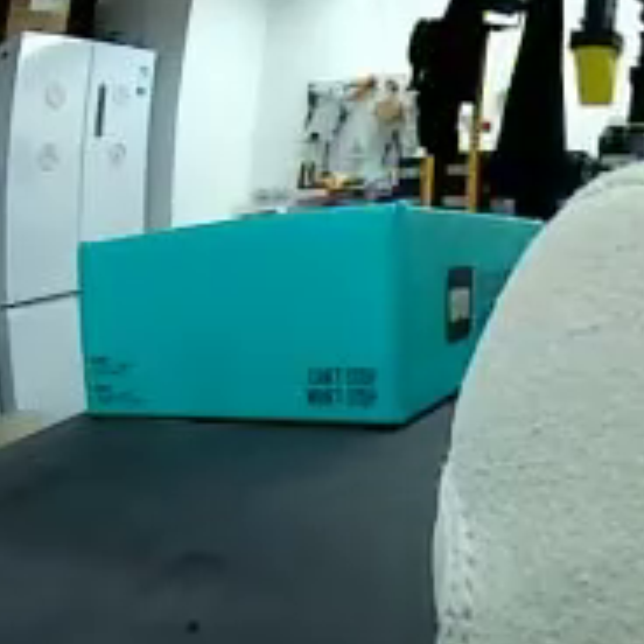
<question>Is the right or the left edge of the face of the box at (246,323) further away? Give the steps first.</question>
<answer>Normal (right, down, forward): [-0.51, 0.12, -0.85]
Result: left</answer>
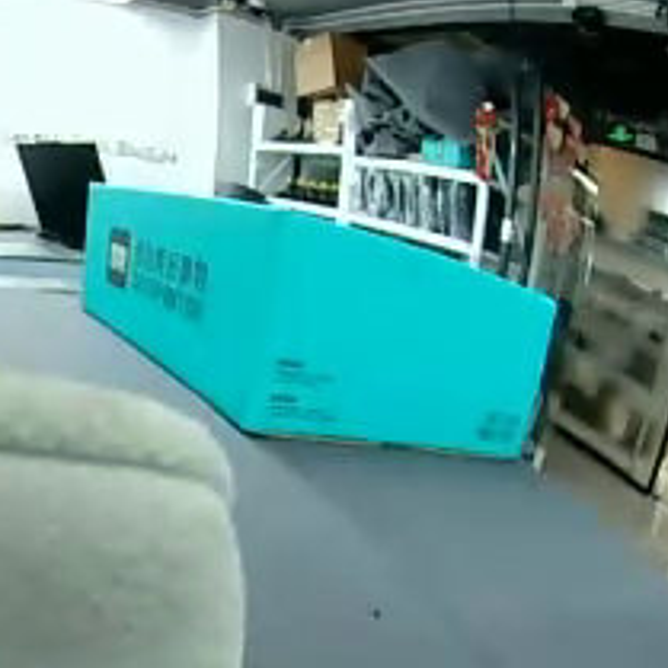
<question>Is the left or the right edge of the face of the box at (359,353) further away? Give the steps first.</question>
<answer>Normal (right, down, forward): [0.58, 0.26, -0.77]
Result: right</answer>
